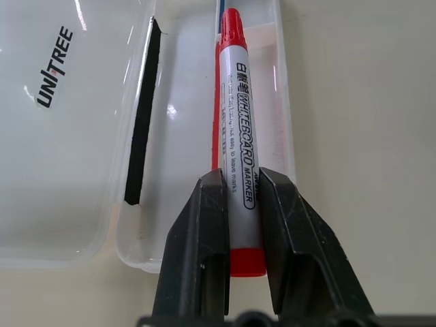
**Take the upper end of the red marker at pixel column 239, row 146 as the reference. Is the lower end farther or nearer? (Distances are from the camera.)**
nearer

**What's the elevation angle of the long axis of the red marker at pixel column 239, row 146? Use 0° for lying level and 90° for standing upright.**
6 degrees

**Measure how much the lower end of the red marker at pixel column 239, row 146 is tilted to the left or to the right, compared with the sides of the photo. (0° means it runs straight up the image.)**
right by 4 degrees

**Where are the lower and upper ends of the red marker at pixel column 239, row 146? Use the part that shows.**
column 249, row 276 and column 228, row 8

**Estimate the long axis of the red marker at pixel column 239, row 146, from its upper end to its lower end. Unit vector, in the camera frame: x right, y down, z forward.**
(0.03, 0.87, -0.49)

